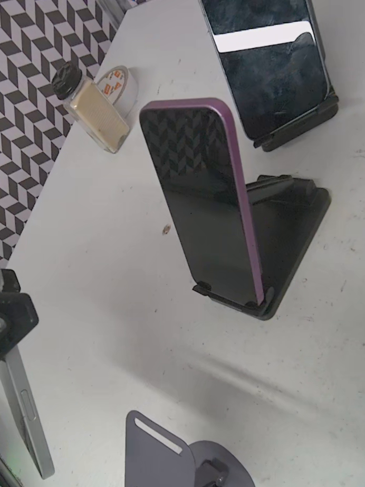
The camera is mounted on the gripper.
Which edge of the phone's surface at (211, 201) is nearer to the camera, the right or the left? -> Right
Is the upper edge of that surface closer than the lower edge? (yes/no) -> Yes
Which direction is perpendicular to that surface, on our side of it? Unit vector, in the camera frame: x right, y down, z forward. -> x=-0.58, y=0.63, z=-0.52
